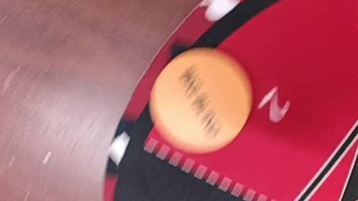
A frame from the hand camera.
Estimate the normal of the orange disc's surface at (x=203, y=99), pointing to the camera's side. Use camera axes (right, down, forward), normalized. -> (-0.20, 0.24, -0.95)
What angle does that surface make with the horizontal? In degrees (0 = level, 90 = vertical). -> 2°
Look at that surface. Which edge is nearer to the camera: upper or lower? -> the upper edge
